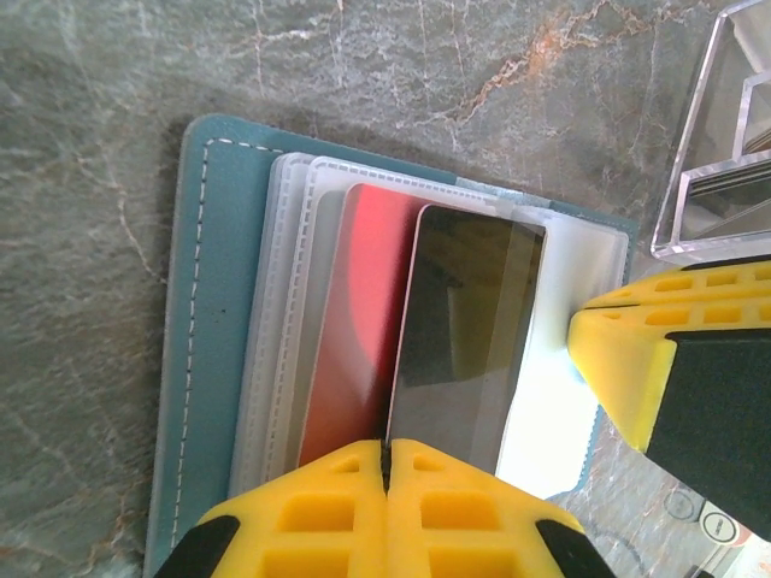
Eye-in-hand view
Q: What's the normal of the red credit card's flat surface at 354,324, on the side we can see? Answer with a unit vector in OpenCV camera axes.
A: x=0.57, y=0.20, z=-0.79
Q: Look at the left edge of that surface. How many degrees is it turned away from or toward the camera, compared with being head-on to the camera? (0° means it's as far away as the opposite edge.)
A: Toward by 33 degrees
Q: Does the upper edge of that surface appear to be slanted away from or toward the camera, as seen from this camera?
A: Toward
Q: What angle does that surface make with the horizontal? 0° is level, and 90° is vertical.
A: 5 degrees
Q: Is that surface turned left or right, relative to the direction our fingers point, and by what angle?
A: Right by 36 degrees
